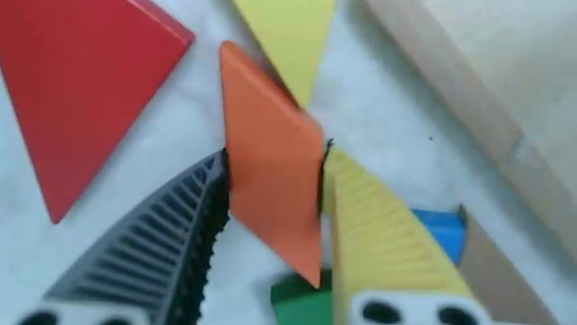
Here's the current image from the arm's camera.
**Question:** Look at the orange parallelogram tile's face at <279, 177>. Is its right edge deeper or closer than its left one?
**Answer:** Closer.

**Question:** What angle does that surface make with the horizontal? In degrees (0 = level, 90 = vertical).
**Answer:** 8 degrees.

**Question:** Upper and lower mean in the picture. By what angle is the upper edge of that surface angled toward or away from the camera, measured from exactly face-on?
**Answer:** Toward the camera by 34 degrees.

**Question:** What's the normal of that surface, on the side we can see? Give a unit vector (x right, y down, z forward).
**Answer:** [-0.12, 0.52, -0.84]

